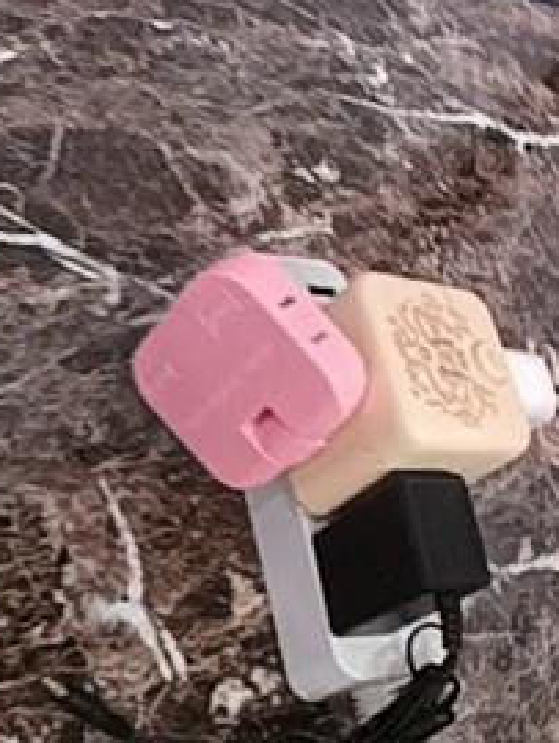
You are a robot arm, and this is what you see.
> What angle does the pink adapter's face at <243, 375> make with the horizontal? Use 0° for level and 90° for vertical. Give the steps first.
Normal (right, down, forward): x=-0.52, y=0.44, z=-0.74
Up: x=0.46, y=-0.50, z=-0.73
Result: 85°.
